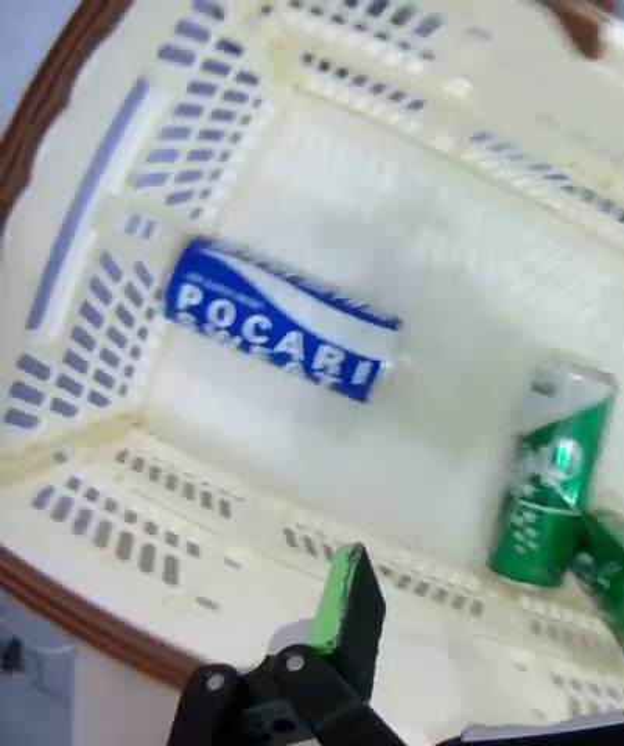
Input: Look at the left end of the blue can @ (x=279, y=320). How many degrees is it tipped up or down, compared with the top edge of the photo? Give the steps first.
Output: Ends: left (x=172, y=270); right (x=386, y=368)
Result: 25° up
